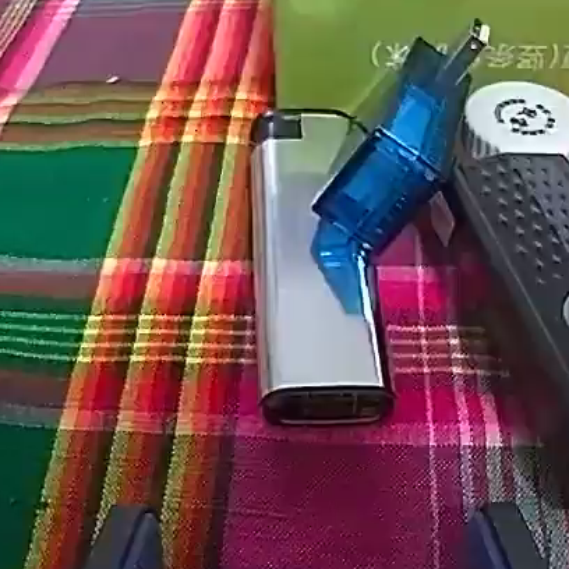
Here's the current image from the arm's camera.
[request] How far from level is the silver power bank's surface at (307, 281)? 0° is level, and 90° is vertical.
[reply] 2 deg
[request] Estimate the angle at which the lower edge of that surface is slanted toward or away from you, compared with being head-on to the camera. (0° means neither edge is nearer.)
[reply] 42 deg toward
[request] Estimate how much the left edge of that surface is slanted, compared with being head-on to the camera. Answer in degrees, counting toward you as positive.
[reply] 0
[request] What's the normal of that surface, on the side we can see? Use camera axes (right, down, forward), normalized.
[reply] x=-0.02, y=-0.67, z=-0.74
